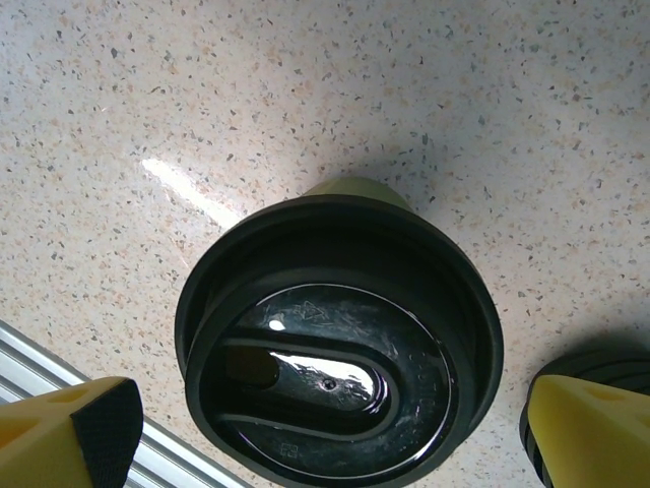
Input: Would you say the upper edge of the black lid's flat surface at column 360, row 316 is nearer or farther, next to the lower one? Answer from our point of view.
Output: nearer
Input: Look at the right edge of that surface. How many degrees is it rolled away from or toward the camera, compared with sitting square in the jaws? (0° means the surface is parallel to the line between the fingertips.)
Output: 5 degrees toward
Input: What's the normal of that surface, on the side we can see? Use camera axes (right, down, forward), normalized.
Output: (-0.09, 0.34, -0.93)
